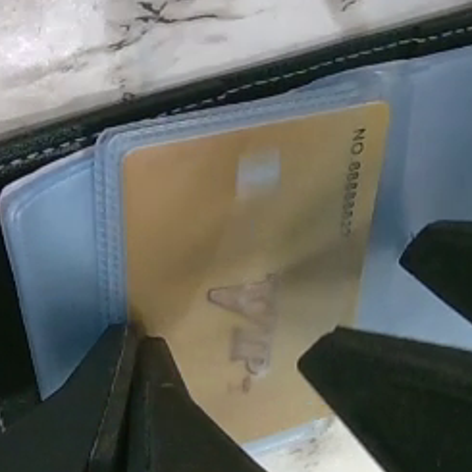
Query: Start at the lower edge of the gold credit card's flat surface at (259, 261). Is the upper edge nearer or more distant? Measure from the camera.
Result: nearer
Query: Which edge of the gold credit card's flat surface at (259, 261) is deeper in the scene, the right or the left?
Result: right
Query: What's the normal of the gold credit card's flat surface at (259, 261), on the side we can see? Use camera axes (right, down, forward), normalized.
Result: (0.47, 0.50, -0.73)
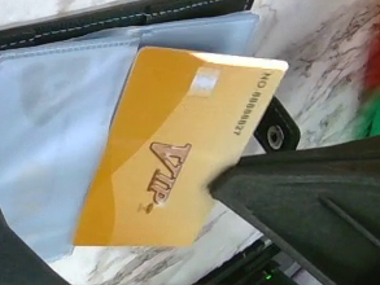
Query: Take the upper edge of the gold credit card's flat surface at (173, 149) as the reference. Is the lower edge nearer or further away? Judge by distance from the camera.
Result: further away
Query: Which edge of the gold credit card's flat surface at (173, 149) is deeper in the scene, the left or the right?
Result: right
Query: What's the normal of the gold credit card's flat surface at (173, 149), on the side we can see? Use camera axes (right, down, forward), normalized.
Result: (0.46, 0.56, -0.69)
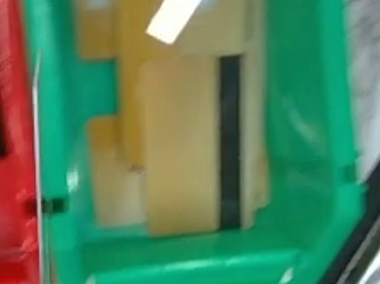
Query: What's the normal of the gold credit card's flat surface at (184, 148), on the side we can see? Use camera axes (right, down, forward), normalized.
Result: (0.21, 0.18, -0.96)
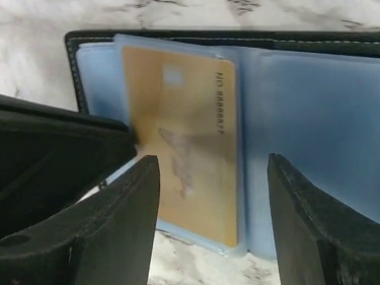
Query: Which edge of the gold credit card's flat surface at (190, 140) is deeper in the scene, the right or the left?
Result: left
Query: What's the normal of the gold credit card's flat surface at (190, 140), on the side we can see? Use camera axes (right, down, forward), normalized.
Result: (-0.51, 0.41, -0.76)
